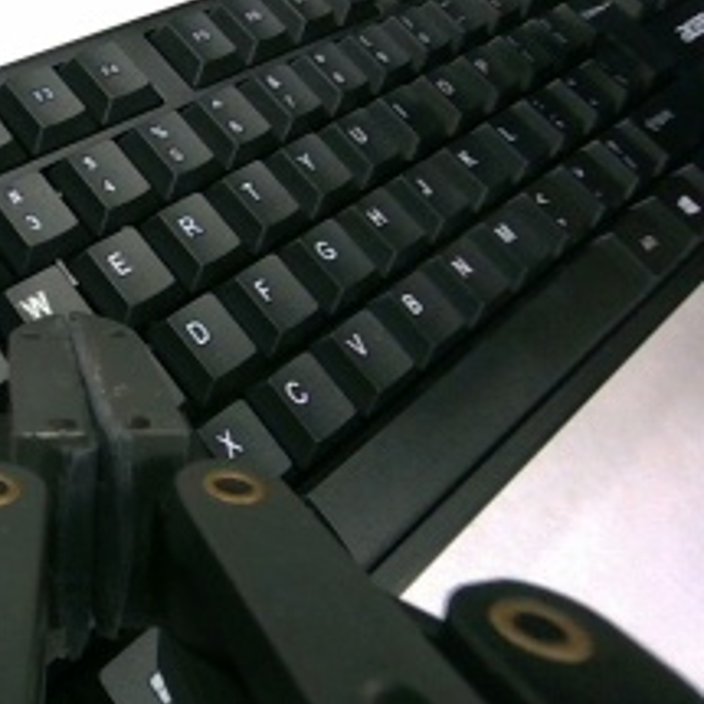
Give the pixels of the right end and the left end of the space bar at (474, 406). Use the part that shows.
(638, 251) and (334, 539)
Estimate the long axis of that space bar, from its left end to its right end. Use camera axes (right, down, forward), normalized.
[0.54, -0.47, 0.70]
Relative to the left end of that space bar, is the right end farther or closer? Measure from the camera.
Farther
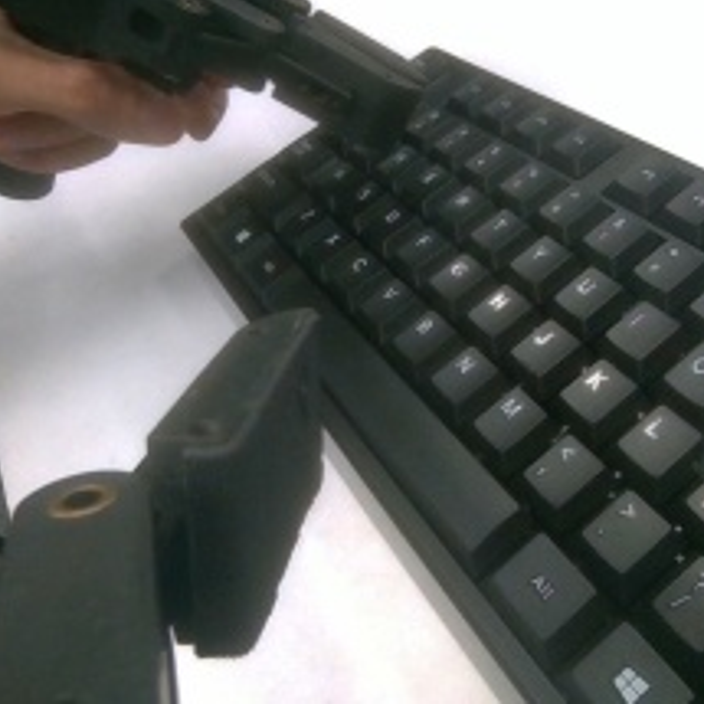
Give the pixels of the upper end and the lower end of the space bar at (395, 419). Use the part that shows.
(290, 285) and (504, 557)
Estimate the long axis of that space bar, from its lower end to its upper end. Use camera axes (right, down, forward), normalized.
[-0.43, -0.54, 0.72]
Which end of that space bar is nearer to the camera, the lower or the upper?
The lower end
